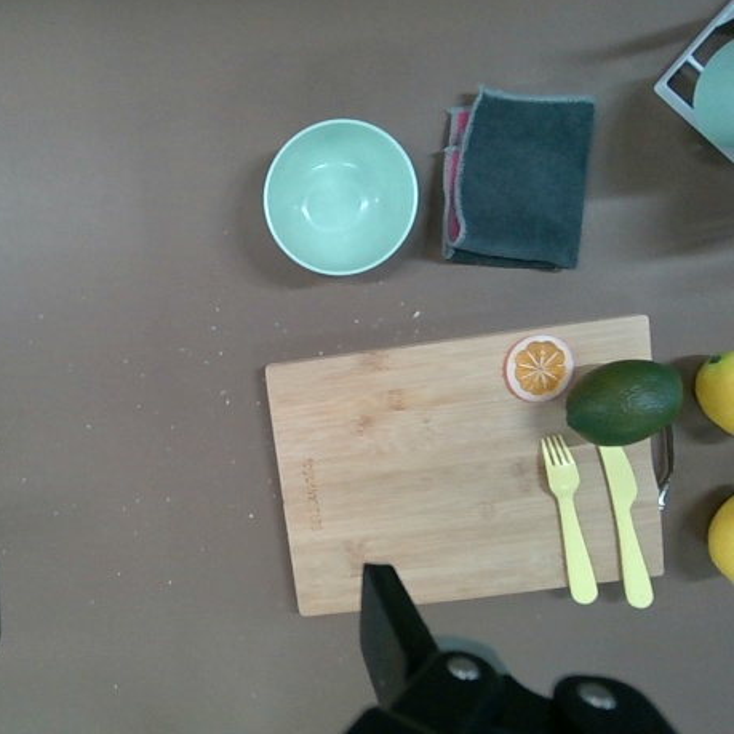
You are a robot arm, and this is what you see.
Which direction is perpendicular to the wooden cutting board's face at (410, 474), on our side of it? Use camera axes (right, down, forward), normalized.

[0.16, 0.15, -0.98]

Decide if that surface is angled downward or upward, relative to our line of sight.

down

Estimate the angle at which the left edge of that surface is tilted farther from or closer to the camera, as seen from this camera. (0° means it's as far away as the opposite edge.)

13 deg closer

